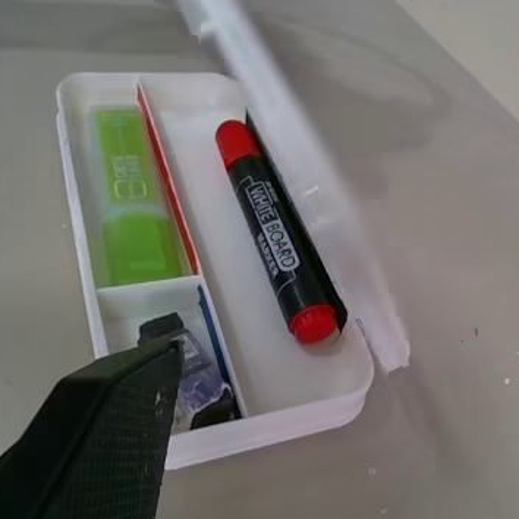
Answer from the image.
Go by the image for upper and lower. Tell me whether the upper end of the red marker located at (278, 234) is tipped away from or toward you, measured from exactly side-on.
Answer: away from me
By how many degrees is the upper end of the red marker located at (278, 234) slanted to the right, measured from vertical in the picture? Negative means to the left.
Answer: -23
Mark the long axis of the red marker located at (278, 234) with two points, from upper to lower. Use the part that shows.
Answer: (229, 120) and (325, 341)
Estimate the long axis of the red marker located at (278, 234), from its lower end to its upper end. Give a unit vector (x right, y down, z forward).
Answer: (-0.28, -0.72, 0.64)
